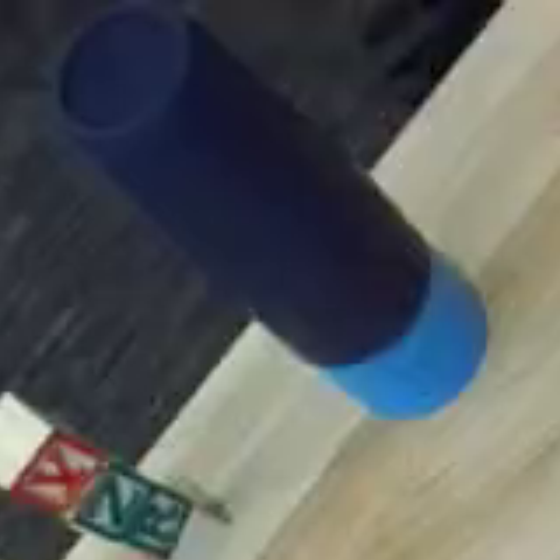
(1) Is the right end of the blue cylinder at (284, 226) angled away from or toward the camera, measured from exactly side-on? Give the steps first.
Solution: Ends: right (456, 391); left (82, 32)
Axis, left to right (right, down, forward): [0.58, 0.53, 0.61]
Result: away
